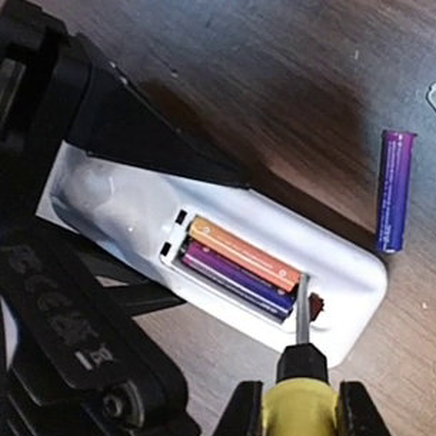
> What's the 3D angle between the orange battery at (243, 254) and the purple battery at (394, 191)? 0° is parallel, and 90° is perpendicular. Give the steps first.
Ends: right (296, 284); left (191, 223)
Axis, left to right (right, down, forward): x=0.86, y=0.50, z=-0.08
Other ends: upper (396, 131); lower (390, 251)
Other axis, lower to upper: x=0.01, y=-0.98, z=-0.19
Result: 62°.
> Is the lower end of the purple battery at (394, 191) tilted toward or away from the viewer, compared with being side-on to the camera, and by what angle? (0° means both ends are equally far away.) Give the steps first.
Ends: lower (390, 251); upper (396, 131)
Axis, upper to lower (right, down, forward): x=-0.01, y=0.98, z=0.19
Result: 7° away.
